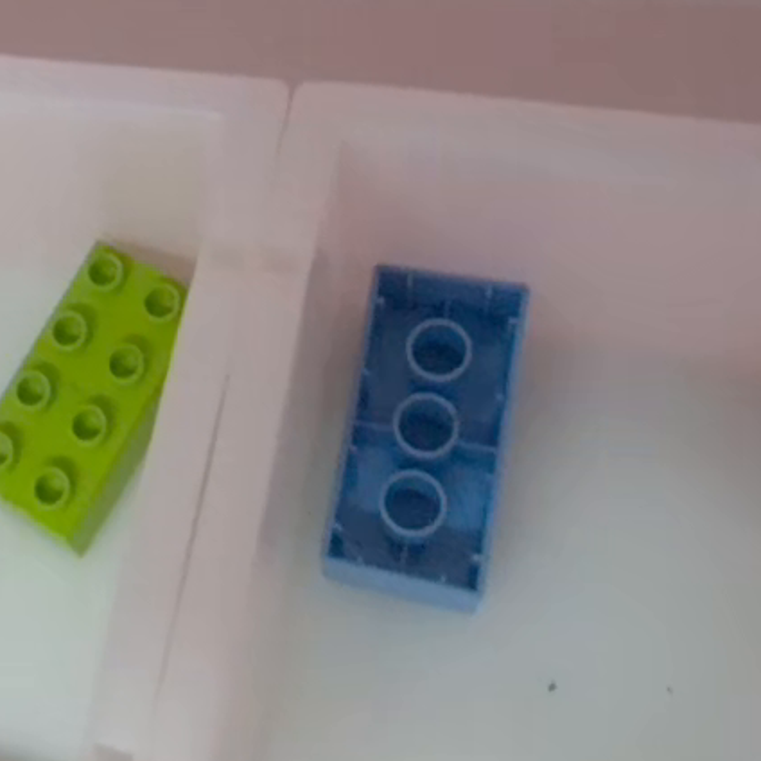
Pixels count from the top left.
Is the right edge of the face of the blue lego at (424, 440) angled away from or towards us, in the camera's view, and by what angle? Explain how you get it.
Normal (right, down, forward): (0.02, -0.32, -0.95)
Result: 3° away from us
